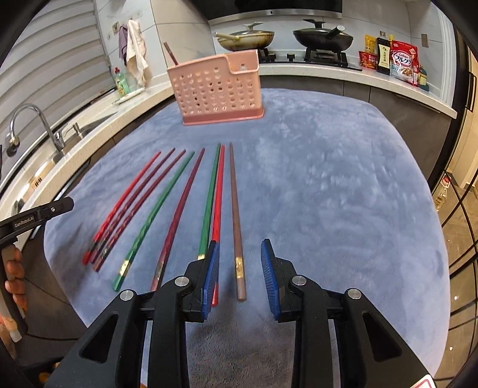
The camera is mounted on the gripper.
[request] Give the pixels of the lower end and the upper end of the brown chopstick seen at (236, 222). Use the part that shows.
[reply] (242, 300) and (230, 143)
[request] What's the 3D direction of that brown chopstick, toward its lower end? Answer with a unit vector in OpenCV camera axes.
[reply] (0.07, 0.71, -0.70)
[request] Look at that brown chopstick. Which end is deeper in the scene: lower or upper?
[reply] Upper.
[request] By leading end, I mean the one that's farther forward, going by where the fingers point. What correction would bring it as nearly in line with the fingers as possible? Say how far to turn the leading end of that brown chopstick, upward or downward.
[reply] Turn it down by 33°.
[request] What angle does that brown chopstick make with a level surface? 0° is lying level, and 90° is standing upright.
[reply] 0°.
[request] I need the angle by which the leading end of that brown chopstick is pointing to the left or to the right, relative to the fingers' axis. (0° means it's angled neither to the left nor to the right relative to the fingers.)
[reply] Left by 5°.
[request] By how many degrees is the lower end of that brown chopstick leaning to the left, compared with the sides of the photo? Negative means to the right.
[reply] -4
